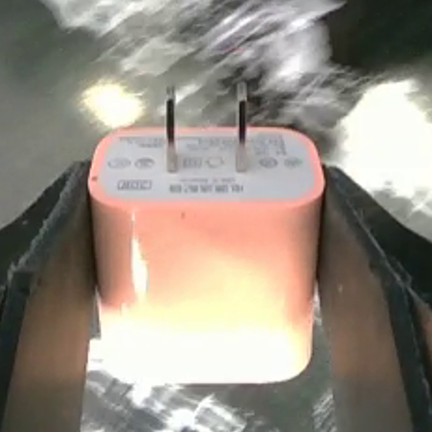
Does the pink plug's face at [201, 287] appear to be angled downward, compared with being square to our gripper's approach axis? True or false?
False
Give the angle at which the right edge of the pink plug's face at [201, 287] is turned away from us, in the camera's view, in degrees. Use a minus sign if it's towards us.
-3
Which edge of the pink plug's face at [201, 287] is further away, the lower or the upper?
The lower edge
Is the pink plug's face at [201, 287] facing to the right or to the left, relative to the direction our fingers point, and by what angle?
To the left by 1 deg
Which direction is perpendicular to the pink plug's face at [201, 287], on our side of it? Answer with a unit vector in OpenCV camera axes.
x=-0.02, y=0.55, z=-0.83
